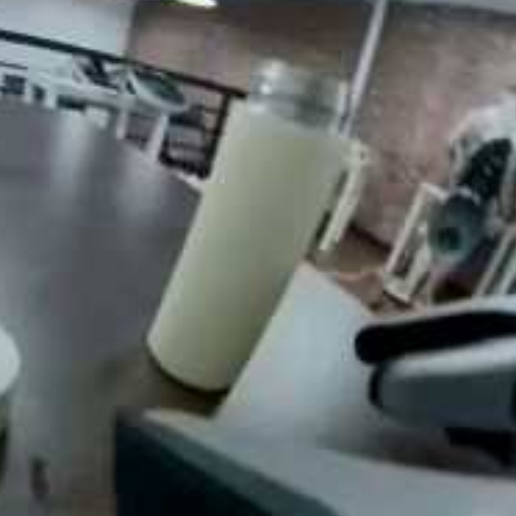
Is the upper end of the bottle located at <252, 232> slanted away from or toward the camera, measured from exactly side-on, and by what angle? Toward the camera by 10°
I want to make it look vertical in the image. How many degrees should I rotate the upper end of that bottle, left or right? Turn it left by 22°
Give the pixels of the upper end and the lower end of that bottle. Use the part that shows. <308, 70> and <184, 383>
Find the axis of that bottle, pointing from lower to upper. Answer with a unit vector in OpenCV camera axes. [0.38, -0.91, -0.19]
